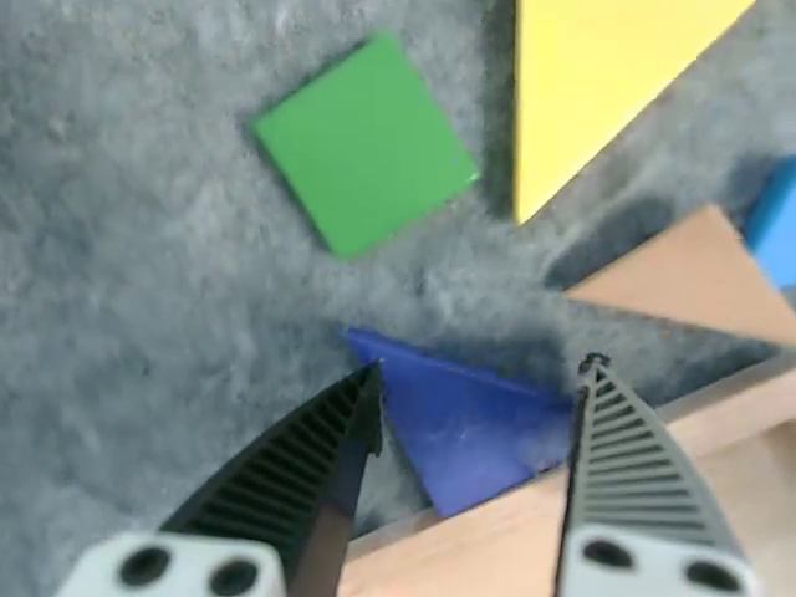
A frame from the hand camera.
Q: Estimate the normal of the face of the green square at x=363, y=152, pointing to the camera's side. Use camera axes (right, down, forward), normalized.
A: [-0.08, 0.15, -0.98]
